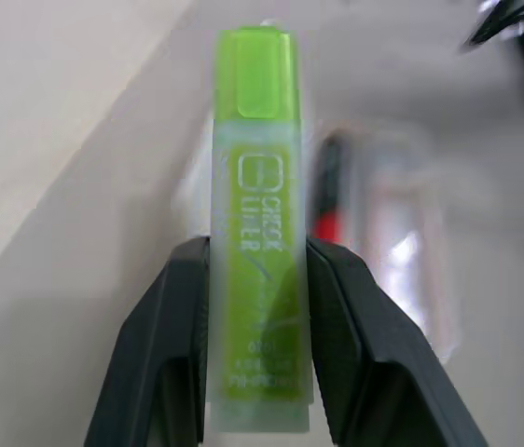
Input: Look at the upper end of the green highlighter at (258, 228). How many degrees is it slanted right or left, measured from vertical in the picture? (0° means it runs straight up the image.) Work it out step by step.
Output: Ends: upper (254, 26); lower (261, 433)
Result: left by 1 deg
